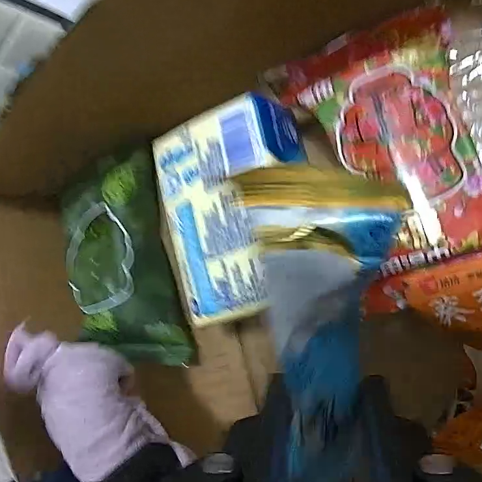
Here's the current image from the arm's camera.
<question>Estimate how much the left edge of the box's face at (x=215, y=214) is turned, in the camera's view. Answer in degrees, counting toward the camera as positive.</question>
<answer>-36</answer>
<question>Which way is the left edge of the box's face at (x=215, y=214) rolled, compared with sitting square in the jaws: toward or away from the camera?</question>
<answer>Away</answer>
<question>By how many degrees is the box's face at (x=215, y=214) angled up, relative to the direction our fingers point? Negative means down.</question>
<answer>8</answer>
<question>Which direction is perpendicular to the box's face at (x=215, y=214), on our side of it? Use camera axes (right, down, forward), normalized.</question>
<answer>[-0.54, 0.03, -0.84]</answer>
